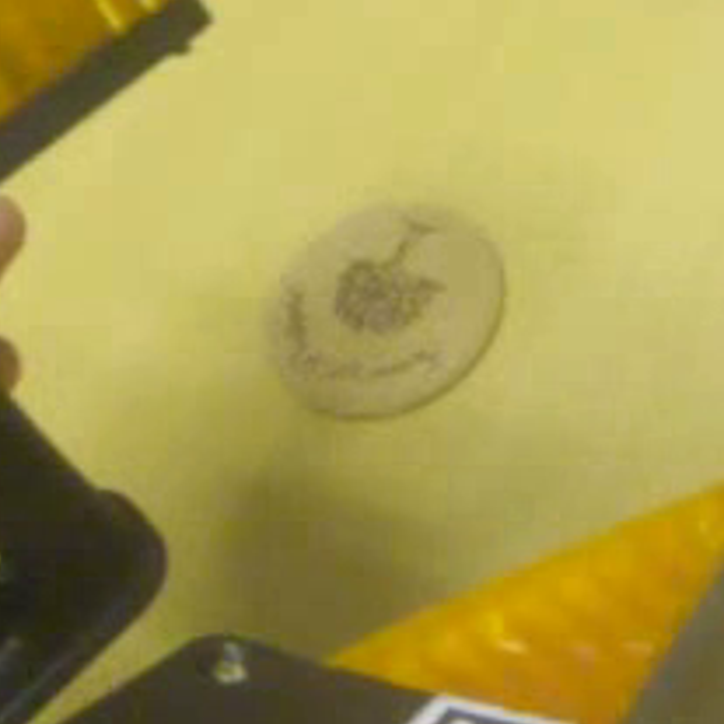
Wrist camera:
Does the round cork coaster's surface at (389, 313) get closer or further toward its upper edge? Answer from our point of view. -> further
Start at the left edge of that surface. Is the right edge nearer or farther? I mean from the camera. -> nearer
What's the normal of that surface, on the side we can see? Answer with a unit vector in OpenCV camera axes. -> (-0.46, -0.46, -0.75)
